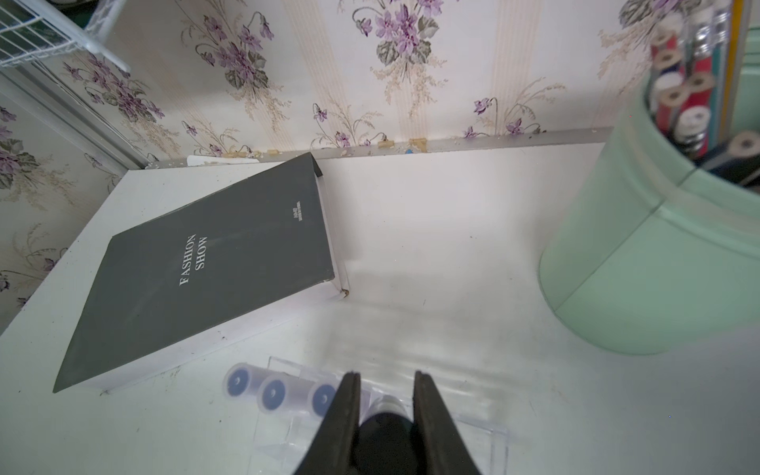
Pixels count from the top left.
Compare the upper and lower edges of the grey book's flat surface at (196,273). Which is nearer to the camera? The lower edge.
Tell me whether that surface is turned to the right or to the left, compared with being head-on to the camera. To the left.
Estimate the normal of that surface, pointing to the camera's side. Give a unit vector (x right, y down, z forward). x=-0.23, y=-0.52, z=-0.82
